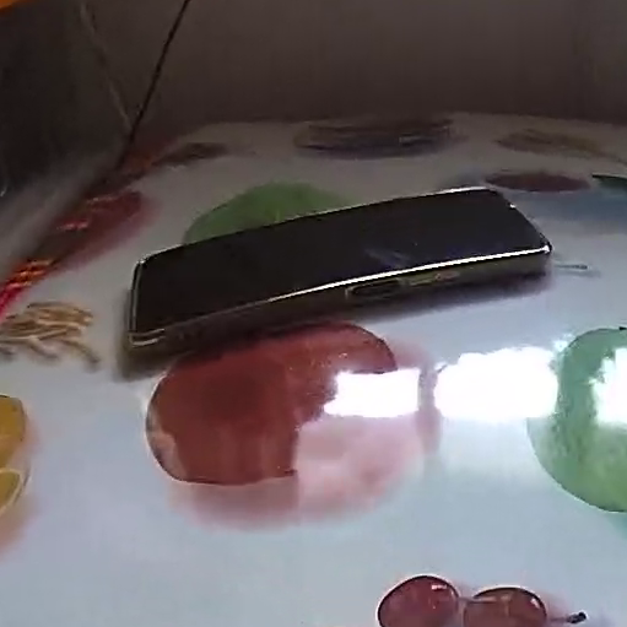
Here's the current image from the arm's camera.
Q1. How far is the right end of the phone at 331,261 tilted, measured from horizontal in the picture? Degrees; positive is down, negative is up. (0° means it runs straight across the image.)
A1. -13

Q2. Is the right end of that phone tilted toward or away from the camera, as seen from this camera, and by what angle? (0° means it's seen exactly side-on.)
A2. away by 8°

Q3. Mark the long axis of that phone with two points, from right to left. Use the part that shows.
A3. 548,225 and 120,320

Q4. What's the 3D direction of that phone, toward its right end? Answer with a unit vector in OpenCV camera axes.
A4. (0.97, -0.21, 0.09)

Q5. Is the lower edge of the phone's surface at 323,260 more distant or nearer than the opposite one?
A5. nearer

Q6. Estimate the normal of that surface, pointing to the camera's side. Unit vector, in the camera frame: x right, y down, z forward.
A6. (-0.13, -0.84, -0.53)

